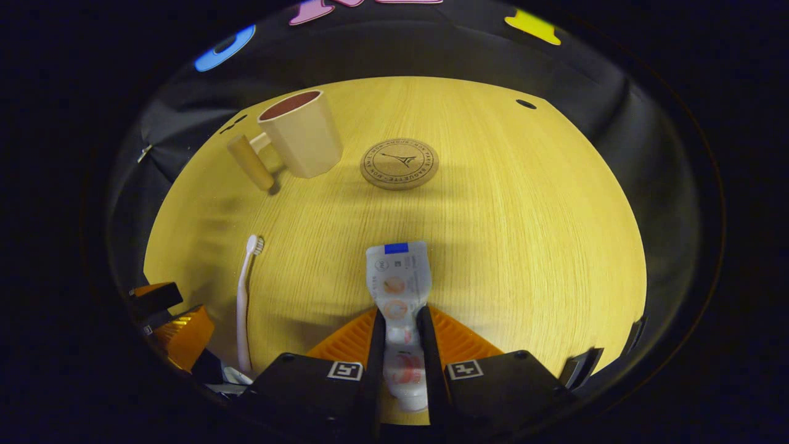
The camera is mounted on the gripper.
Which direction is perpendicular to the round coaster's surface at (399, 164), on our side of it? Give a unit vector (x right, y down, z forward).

x=-0.09, y=-0.44, z=-0.89

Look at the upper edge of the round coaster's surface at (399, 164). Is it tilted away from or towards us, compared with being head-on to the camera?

away

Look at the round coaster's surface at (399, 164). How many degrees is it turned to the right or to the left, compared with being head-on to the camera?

left by 6°

